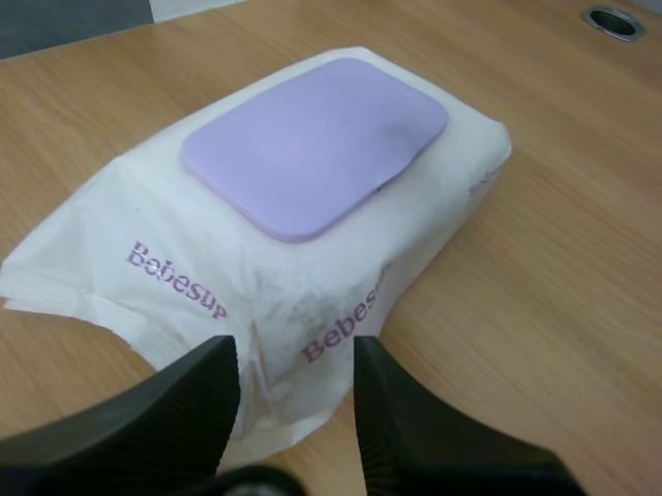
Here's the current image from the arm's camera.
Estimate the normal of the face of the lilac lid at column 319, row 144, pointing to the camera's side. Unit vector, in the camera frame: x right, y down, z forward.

x=0.17, y=-0.55, z=-0.82

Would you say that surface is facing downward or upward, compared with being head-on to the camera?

up

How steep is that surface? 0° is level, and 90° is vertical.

2°

